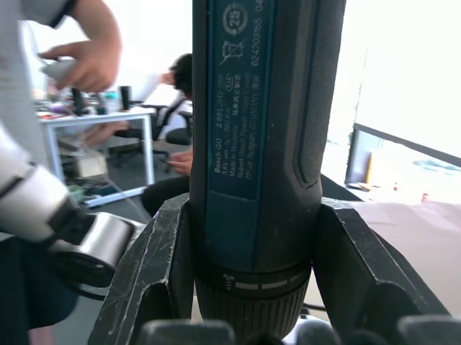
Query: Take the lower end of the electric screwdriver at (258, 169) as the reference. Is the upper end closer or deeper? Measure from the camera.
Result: closer
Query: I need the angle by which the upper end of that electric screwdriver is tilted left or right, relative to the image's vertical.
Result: right by 4 degrees
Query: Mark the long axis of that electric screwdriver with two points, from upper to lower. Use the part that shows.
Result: (269, 0) and (246, 337)
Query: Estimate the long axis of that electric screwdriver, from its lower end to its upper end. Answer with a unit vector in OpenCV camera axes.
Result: (0.03, -0.94, -0.35)
